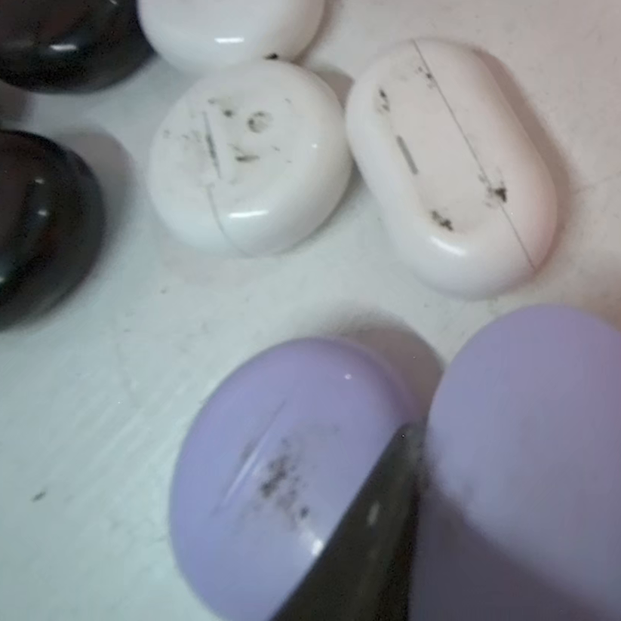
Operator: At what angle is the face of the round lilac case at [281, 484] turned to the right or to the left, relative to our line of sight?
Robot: 12 degrees left
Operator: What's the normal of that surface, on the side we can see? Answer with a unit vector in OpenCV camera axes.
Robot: x=-0.18, y=-0.20, z=-0.96
